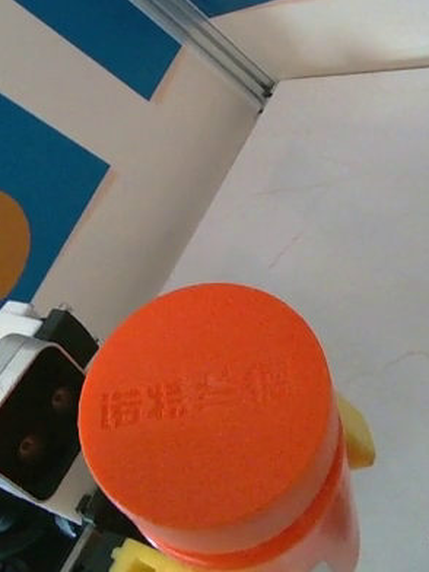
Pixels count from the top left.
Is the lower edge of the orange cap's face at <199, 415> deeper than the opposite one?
no
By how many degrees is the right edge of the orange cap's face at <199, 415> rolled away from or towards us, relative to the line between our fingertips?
towards by 9°
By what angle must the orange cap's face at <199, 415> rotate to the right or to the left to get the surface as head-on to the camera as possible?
turn it right by 12°
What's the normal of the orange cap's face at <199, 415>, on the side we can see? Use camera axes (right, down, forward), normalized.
x=-0.16, y=-0.63, z=-0.76
